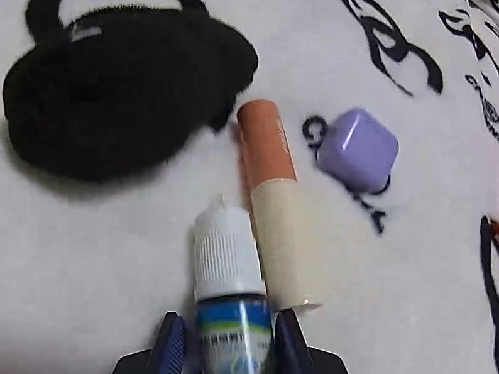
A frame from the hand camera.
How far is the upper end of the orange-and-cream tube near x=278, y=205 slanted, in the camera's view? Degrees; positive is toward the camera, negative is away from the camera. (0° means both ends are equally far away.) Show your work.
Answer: Ends: upper x=254, y=100; lower x=299, y=310
Axis, lower to upper (right, down, forward): [-0.17, -0.88, 0.45]
Result: -25
